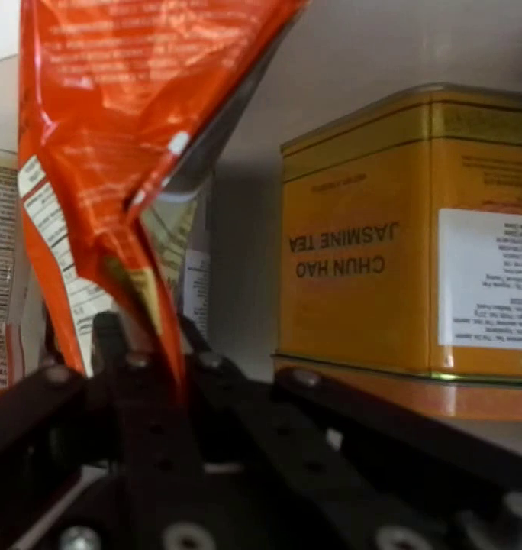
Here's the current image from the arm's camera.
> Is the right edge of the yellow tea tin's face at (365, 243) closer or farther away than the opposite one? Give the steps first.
Normal (right, down, forward): [-0.81, -0.08, -0.59]
Result: closer
